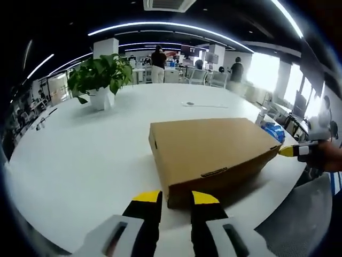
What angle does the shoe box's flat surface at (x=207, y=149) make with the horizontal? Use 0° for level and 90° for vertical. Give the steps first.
Normal (right, down, forward): x=0.06, y=-0.84, z=-0.53
Up: x=0.06, y=-0.82, z=-0.57
Result: 3 deg

